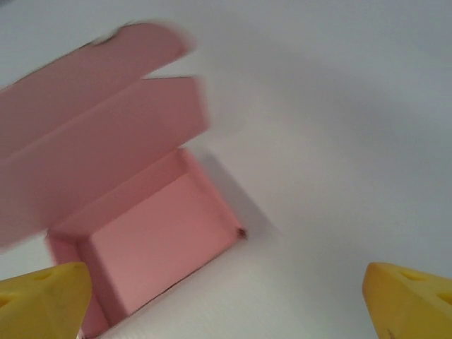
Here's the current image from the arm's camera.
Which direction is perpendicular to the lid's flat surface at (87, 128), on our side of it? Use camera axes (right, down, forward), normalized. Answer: x=0.56, y=0.70, z=-0.43
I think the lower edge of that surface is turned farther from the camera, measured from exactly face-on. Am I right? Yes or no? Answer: yes
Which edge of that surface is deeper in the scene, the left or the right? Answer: the right edge
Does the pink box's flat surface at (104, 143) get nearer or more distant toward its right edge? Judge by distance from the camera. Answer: more distant
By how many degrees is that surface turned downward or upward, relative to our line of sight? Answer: 44 deg downward
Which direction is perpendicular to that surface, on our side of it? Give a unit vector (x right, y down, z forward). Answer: x=0.57, y=0.71, z=-0.42
